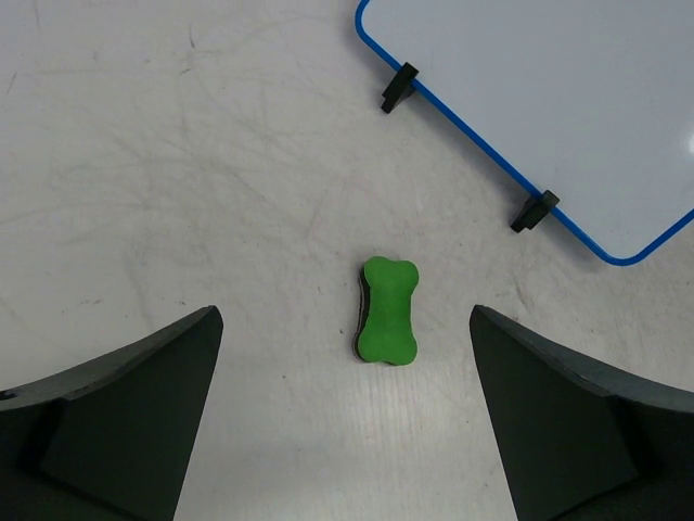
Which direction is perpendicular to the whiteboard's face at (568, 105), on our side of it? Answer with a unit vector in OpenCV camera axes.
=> [-0.23, 0.19, -0.96]
